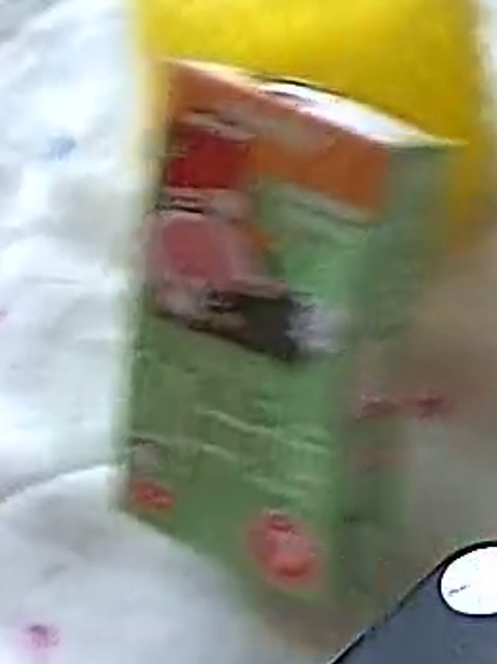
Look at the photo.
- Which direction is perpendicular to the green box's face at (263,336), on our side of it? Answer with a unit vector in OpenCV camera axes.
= [-0.47, 0.20, -0.86]
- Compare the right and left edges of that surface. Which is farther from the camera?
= the left edge
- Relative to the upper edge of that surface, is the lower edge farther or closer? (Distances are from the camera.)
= farther
